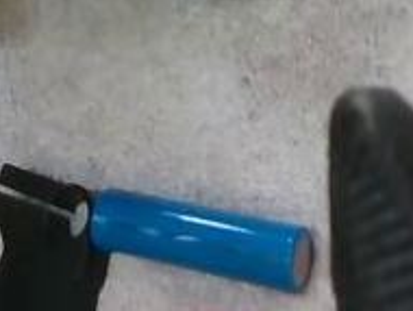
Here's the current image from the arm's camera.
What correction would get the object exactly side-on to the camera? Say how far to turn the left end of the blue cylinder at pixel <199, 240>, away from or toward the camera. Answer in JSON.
{"turn": "toward", "degrees": 26}
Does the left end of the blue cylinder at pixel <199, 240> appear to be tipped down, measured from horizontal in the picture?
No
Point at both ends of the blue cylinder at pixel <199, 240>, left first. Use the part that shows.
<91, 215> and <311, 265>
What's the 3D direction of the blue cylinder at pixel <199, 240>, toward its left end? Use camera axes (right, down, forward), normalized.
(-0.89, -0.15, 0.44)
